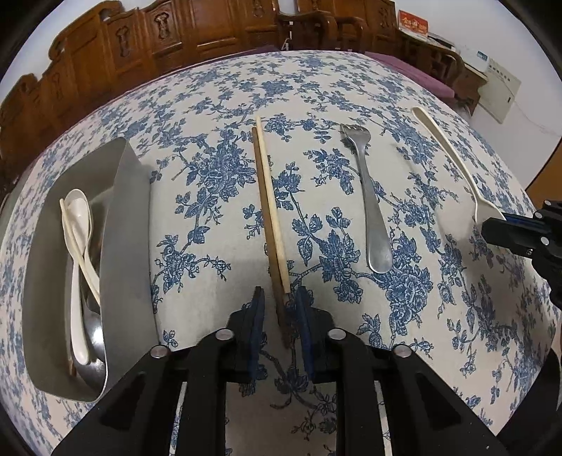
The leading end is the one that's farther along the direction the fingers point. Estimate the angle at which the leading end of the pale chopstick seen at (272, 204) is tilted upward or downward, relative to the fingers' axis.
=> up by 48 deg
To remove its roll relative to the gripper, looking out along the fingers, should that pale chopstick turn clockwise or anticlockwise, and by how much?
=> turn it clockwise by 12 deg
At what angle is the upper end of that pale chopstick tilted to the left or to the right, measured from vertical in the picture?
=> left by 10 deg
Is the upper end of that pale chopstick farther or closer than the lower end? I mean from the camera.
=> farther
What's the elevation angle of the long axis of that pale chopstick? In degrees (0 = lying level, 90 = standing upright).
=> 1 deg
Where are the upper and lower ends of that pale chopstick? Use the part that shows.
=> (257, 115) and (287, 293)
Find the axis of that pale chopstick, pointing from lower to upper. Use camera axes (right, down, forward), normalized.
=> (-0.16, -0.86, 0.49)
